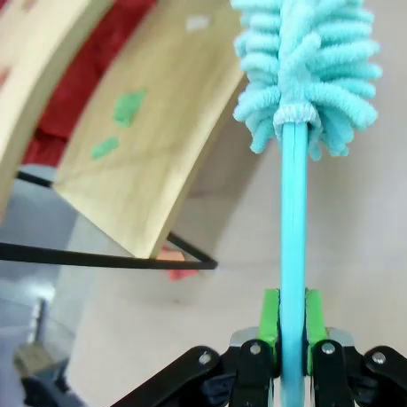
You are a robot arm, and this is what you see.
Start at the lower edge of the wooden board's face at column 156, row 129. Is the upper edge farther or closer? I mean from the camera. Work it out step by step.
Normal (right, down, forward): x=-0.45, y=-0.19, z=-0.87
Result: Farther.

